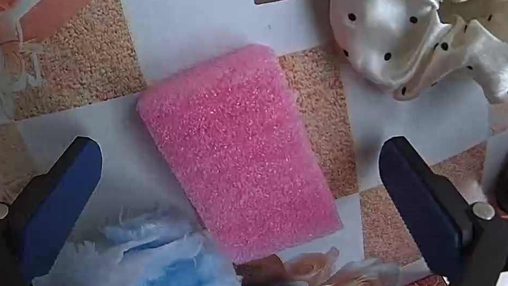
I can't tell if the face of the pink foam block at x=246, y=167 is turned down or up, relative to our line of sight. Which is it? Down
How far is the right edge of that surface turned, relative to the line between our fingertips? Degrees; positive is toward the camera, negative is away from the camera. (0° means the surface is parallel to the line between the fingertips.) 0
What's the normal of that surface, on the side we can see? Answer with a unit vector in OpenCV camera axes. [0.05, 0.46, -0.89]
